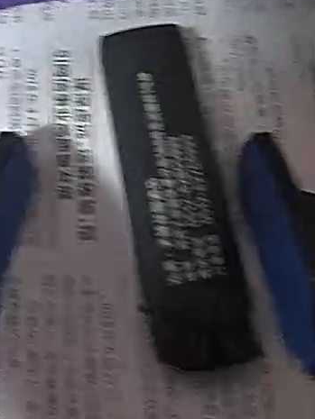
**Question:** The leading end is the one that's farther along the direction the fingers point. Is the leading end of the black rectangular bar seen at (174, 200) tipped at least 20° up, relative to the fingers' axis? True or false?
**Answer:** true

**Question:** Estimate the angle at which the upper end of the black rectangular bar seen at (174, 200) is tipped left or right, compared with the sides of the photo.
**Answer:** 13° left

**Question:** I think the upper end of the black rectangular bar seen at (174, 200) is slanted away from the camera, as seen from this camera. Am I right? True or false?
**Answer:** true

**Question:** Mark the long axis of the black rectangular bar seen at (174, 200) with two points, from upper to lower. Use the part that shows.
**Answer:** (135, 27) and (212, 372)

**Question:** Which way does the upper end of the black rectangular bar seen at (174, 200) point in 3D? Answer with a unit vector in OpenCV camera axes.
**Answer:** (-0.20, -0.96, 0.18)

